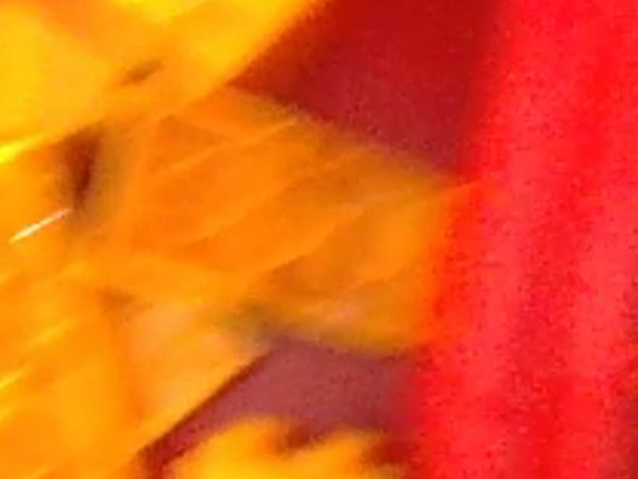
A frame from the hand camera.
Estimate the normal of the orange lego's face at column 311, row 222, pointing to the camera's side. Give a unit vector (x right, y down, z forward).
[0.49, -0.03, -0.87]
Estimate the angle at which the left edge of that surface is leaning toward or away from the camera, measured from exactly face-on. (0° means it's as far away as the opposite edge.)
Toward the camera by 29 degrees.
